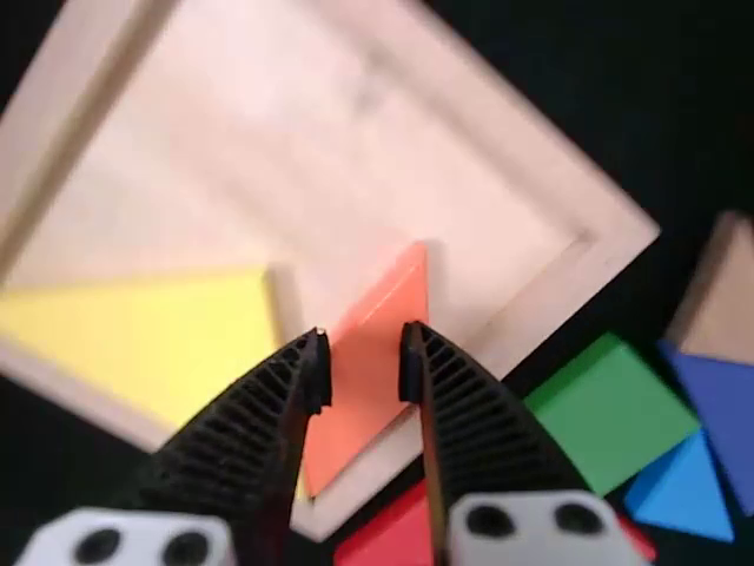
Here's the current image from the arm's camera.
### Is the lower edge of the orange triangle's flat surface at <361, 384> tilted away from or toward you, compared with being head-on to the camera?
away from me

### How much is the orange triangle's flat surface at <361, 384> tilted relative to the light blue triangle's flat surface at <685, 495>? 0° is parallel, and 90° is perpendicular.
3 degrees

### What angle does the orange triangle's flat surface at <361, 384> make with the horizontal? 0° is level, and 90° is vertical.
5 degrees

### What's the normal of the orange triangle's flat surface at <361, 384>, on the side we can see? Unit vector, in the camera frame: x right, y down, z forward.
[0.01, 0.43, -0.90]

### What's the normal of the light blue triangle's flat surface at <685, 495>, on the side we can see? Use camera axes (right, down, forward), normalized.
[0.02, 0.39, -0.92]

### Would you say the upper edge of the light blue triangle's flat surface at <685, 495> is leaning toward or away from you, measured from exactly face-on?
toward me

